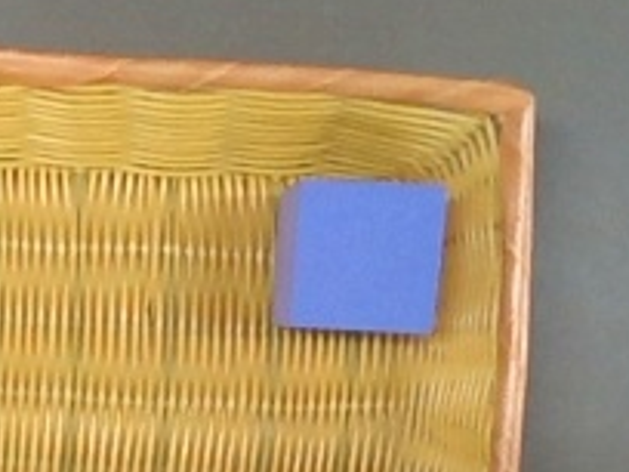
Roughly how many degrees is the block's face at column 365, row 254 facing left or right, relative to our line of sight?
Right by 12 degrees.
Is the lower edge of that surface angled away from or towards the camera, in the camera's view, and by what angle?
Towards by 3 degrees.
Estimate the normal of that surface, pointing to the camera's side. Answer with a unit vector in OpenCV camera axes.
[0.16, -0.06, -0.99]
